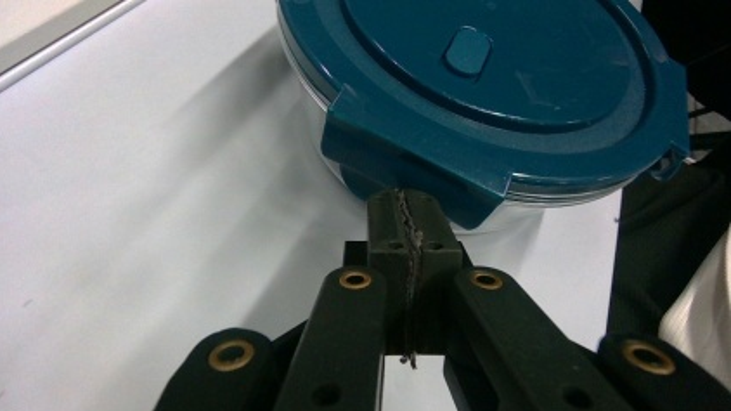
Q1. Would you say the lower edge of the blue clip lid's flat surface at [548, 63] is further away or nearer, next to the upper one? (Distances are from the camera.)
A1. Nearer

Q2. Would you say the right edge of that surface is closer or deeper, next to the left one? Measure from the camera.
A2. Deeper

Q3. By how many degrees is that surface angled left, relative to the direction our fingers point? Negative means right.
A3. -11

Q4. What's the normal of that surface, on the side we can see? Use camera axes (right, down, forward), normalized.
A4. [0.14, -0.41, -0.90]

